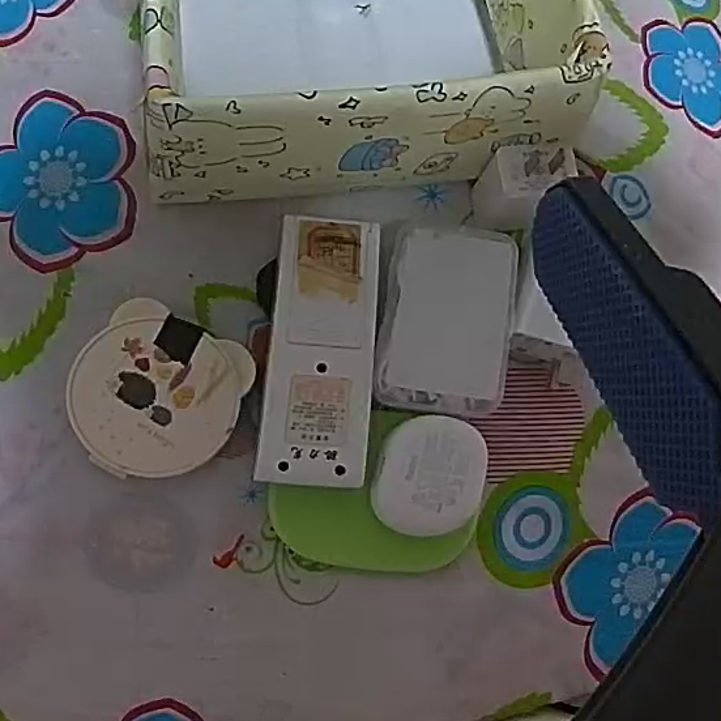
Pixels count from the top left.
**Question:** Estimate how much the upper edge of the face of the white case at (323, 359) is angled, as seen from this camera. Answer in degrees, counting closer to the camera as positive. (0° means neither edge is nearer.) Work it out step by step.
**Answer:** Normal (right, down, forward): [0.20, -0.21, -0.96]
Result: -12

